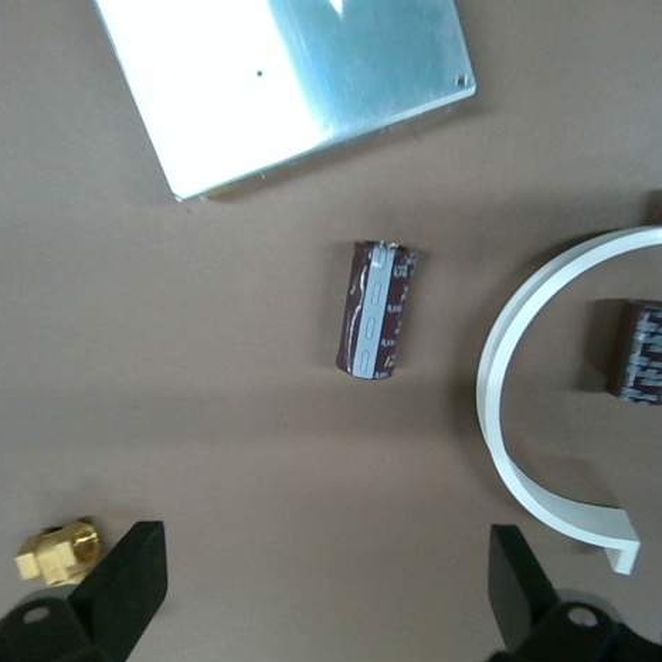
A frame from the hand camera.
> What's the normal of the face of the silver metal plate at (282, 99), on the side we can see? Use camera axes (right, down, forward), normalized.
[-0.07, 0.27, -0.96]
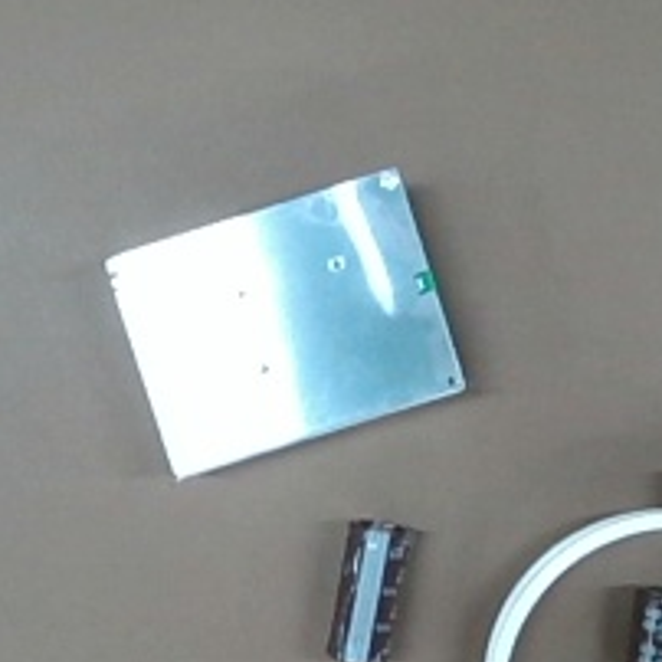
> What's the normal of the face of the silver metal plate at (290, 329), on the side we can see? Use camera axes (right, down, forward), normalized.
[-0.03, 0.01, -1.00]
